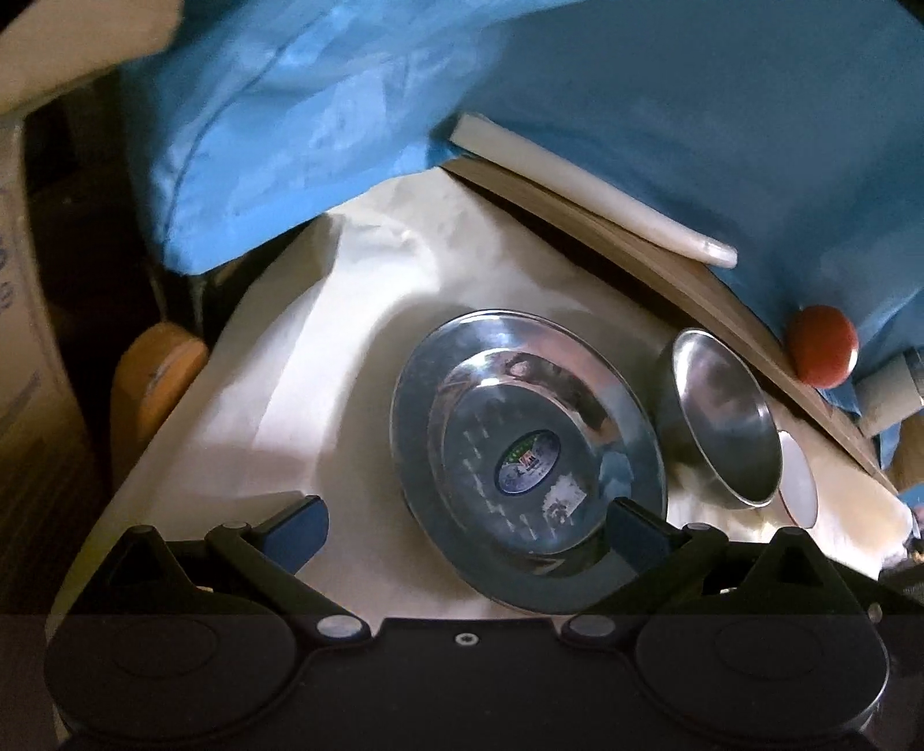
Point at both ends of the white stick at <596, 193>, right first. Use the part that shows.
<730, 274> and <452, 131>
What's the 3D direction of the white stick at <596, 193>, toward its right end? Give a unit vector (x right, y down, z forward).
[0.92, 0.24, 0.29]
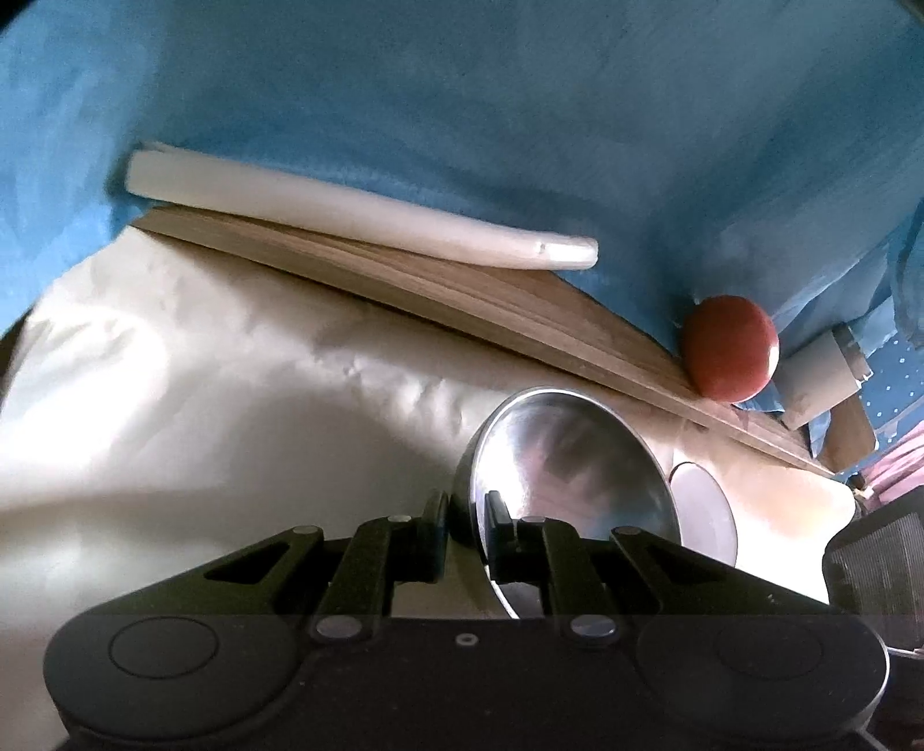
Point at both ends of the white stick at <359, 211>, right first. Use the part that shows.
<589, 279> and <126, 177>
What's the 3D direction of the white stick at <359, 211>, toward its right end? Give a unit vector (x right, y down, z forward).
[0.86, 0.10, 0.49]
